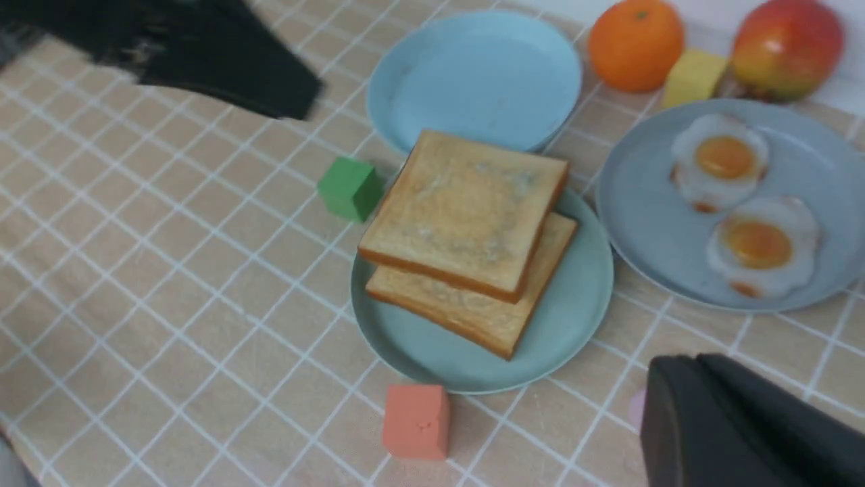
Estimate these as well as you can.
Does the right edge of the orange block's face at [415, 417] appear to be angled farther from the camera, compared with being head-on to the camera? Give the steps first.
Normal (right, down, forward): [-0.19, -0.52, -0.84]
Result: no
